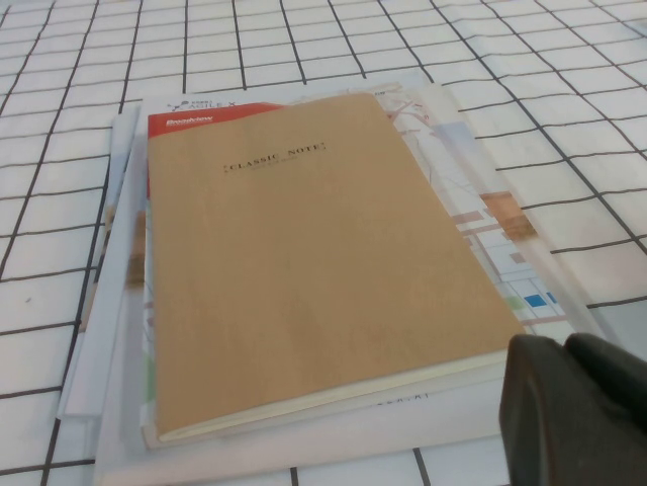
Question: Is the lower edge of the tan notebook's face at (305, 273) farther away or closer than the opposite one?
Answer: closer

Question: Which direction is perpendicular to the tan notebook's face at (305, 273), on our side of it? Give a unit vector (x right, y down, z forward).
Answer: x=-0.09, y=-0.75, z=-0.66

